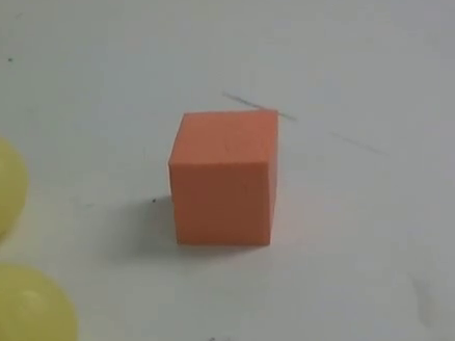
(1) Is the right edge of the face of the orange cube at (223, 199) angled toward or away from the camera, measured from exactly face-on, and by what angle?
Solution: 8° toward
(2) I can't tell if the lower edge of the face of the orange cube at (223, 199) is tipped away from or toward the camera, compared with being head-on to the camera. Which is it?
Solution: Away
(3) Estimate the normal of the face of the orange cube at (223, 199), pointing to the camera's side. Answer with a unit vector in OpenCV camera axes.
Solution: x=-0.11, y=0.56, z=-0.82
